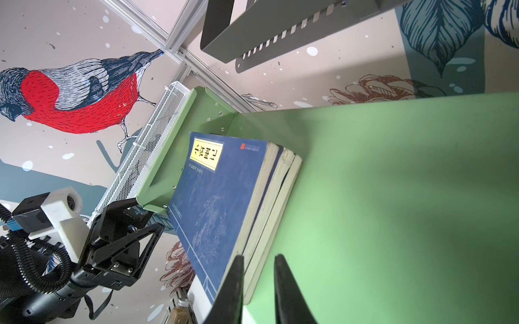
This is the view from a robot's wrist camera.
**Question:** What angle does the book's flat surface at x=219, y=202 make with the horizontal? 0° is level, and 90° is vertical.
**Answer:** 5°.

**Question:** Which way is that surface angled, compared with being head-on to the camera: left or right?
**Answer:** Left.

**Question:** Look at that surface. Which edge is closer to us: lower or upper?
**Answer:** The lower edge.

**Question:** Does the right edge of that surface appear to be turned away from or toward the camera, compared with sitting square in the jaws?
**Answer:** Toward the camera.

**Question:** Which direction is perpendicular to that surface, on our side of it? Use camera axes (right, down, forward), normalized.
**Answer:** (-0.72, -0.32, -0.62)

